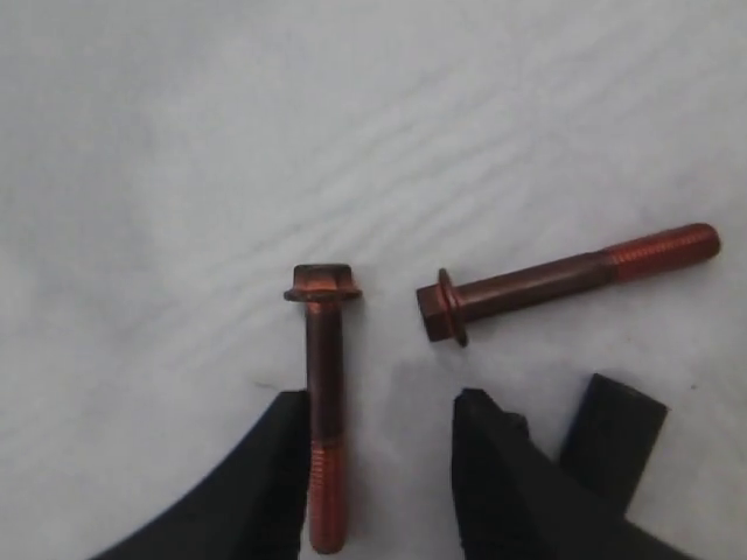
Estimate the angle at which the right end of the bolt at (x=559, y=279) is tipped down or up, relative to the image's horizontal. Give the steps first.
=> Ends: right (x=718, y=236); left (x=422, y=317)
Result: Up by 15°.
